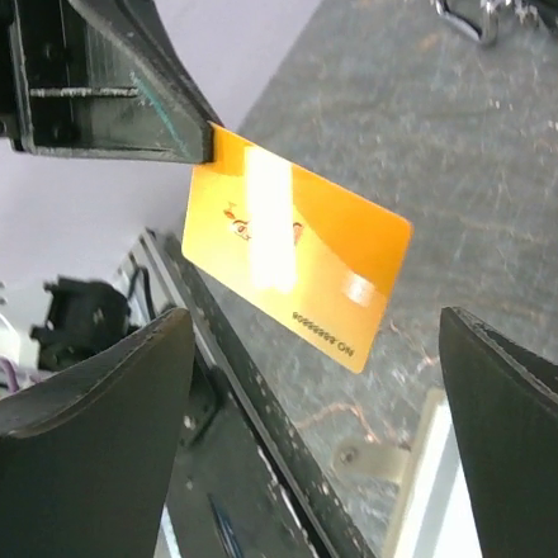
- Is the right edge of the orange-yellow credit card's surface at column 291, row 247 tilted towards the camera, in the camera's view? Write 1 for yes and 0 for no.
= 1
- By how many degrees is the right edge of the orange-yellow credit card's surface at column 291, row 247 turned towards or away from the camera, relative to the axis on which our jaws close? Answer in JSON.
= {"direction": "towards", "degrees": 34}
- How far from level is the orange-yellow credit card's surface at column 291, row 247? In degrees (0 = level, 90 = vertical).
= 37°
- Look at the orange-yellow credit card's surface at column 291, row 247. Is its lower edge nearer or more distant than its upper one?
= more distant
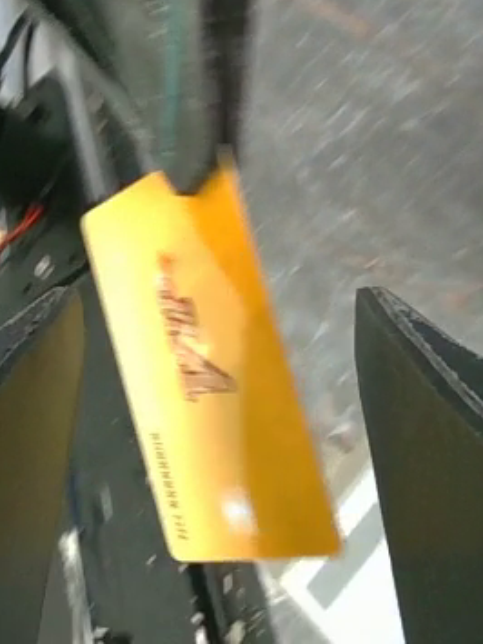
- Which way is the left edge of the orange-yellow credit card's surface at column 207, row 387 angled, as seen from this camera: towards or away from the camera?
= away
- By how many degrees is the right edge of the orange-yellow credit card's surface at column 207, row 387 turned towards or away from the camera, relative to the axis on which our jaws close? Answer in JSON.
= {"direction": "towards", "degrees": 38}
